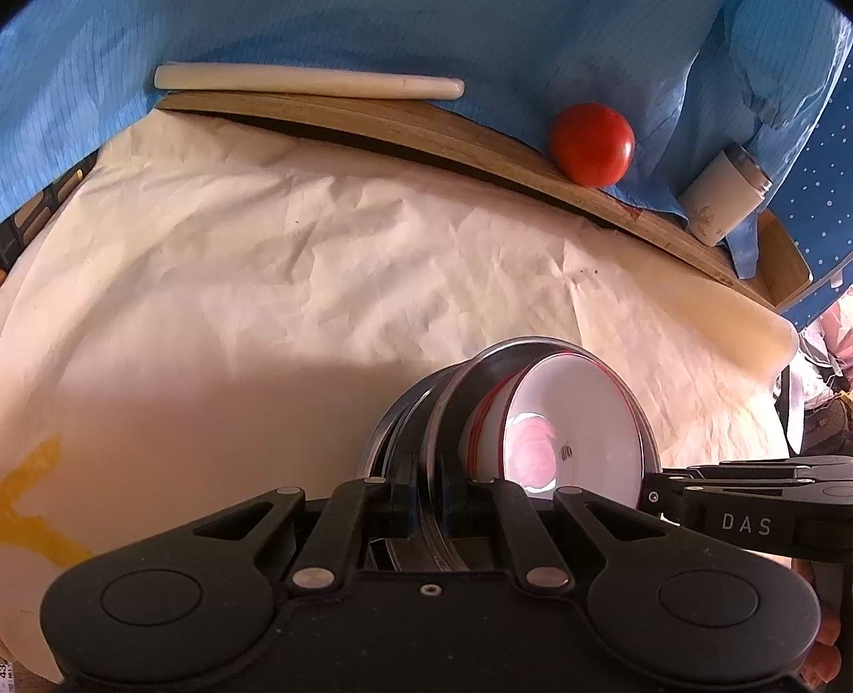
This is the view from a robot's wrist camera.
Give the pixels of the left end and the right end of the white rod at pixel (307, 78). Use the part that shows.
(153, 83) and (460, 102)
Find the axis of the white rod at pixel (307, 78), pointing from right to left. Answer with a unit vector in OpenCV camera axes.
x=-0.93, y=0.01, z=-0.37
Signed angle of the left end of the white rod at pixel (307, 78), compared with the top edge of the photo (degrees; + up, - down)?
4
